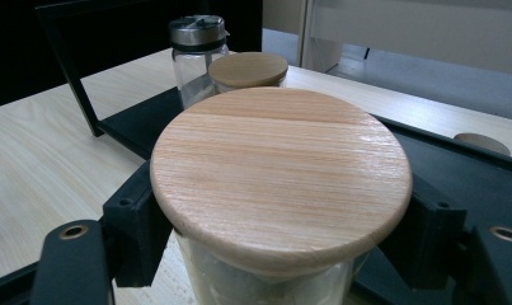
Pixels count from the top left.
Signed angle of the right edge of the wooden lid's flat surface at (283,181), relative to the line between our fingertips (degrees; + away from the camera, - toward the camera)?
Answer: -1
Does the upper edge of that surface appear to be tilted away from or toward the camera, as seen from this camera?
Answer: away
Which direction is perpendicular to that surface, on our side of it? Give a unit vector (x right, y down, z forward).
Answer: (0.03, -0.75, -0.66)
